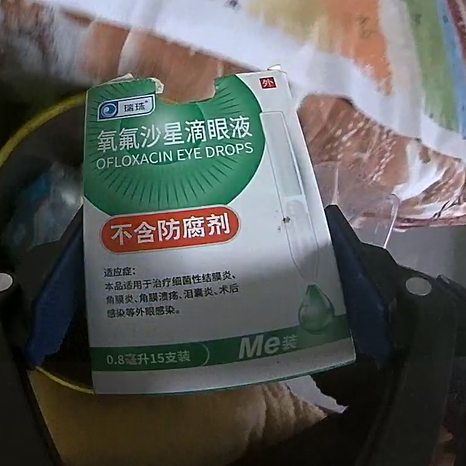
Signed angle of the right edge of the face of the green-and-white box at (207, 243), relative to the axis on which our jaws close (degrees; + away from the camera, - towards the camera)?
0
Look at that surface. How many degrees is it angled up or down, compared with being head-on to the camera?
13° up.
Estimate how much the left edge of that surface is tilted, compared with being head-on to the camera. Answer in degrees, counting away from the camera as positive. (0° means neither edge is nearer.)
0
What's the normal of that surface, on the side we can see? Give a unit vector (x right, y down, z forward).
[0.07, -0.26, -0.96]
